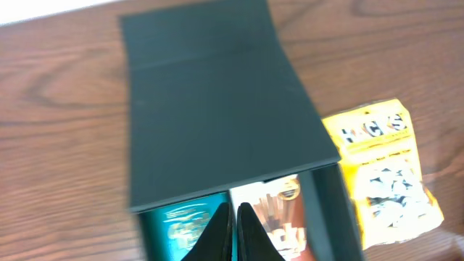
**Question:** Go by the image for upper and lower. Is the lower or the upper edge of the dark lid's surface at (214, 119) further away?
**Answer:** Upper

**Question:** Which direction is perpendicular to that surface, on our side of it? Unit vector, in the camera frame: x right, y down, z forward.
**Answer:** [-0.06, -0.54, -0.84]

